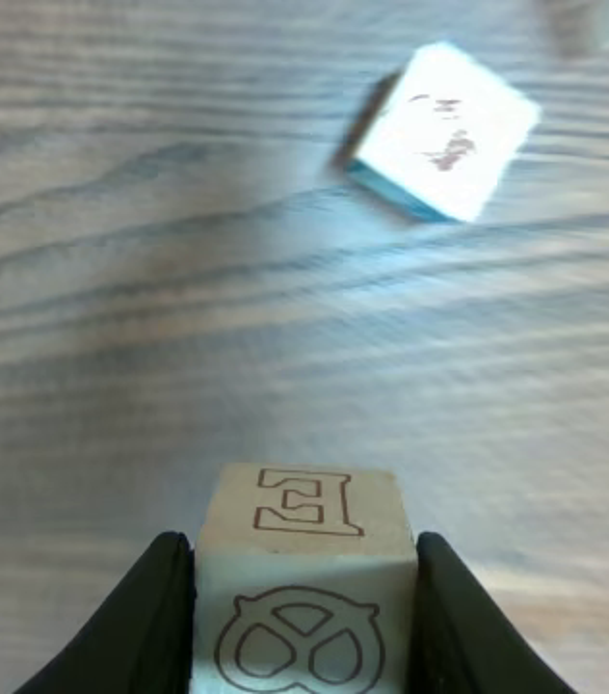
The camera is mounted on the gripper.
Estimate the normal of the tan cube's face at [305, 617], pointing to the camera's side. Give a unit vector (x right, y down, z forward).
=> x=0.00, y=0.14, z=-0.99
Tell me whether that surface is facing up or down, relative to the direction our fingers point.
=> up
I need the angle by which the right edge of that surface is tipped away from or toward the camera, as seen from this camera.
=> 0 deg
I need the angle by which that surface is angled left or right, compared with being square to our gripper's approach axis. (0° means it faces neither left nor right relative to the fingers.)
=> 2 deg left
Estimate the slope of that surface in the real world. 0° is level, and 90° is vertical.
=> 5 deg
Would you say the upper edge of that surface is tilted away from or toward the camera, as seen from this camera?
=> toward
